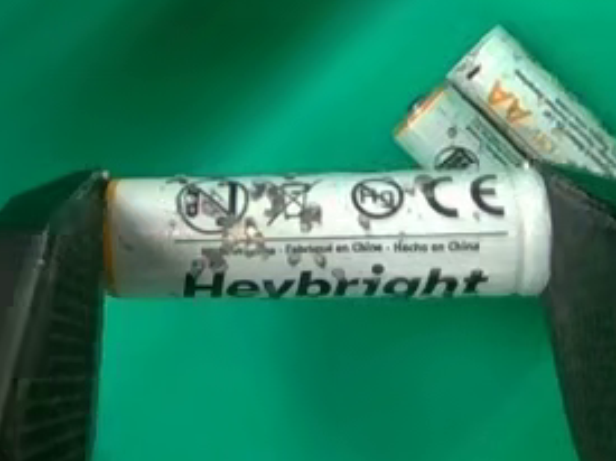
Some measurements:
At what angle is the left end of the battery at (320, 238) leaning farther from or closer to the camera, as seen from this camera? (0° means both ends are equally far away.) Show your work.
Ends: left (105, 241); right (550, 235)
Axis, right to left (right, down, forward): x=-1.00, y=0.02, z=-0.08
Result: 5 degrees closer to the camera.
